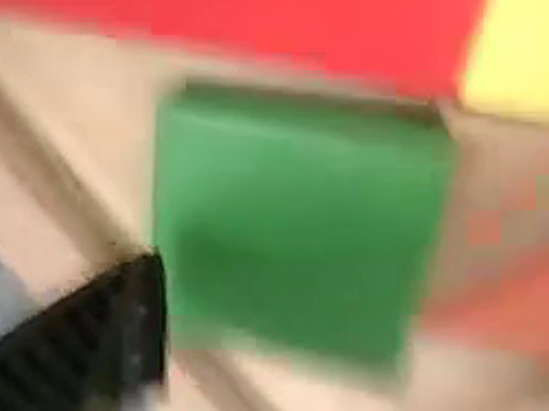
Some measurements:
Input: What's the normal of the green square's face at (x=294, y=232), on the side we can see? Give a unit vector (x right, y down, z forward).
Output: [-0.04, 0.55, -0.84]
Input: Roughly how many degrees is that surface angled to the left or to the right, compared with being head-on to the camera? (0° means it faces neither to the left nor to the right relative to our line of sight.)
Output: 2 deg left
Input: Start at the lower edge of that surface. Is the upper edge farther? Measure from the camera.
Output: nope
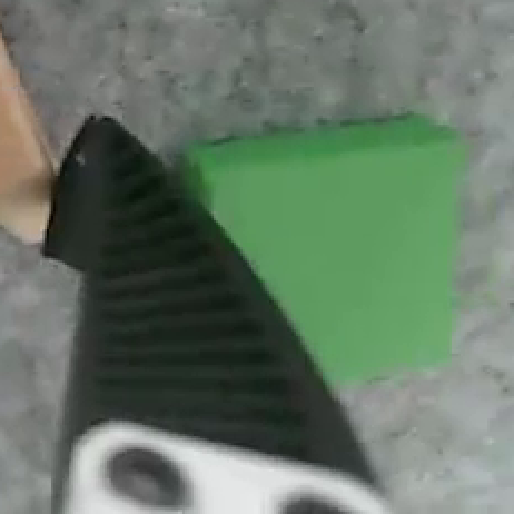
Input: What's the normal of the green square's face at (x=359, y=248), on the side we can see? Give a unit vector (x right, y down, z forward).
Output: [0.45, 0.46, -0.77]
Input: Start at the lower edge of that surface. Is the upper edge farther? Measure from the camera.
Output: nope
